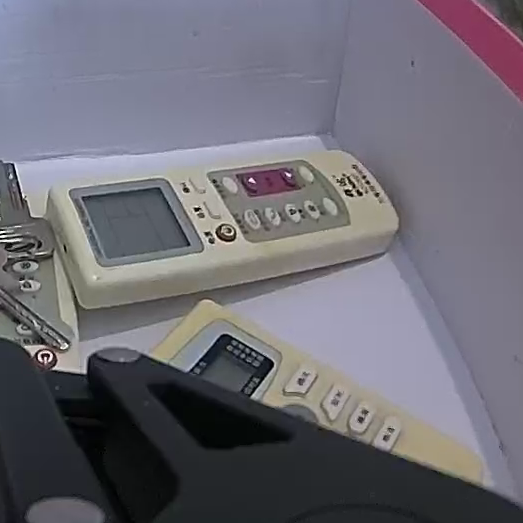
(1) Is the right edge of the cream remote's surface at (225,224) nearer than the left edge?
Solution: No
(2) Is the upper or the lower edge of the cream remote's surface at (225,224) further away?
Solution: Upper
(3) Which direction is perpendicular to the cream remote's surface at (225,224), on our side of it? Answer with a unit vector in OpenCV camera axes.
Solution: [0.21, -0.70, -0.68]
